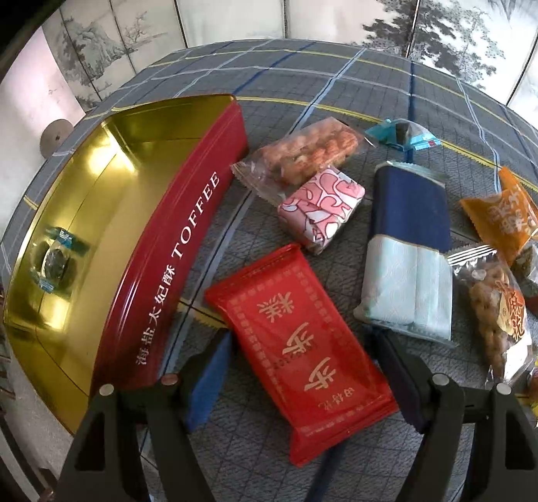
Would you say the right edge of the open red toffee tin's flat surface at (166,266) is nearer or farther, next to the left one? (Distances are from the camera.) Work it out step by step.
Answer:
Normal (right, down, forward): (0.95, 0.20, -0.25)
Result: Farther
